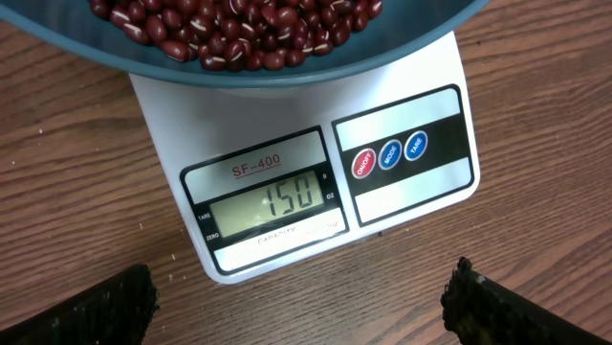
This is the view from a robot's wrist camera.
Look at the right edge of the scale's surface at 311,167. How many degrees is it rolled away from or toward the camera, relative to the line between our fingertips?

Away from the camera by 10 deg

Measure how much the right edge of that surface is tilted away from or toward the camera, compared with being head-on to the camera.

Away from the camera by 11 deg

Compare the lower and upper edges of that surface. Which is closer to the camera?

The upper edge

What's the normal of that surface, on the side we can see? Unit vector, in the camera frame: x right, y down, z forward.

(0.17, 0.17, -0.97)

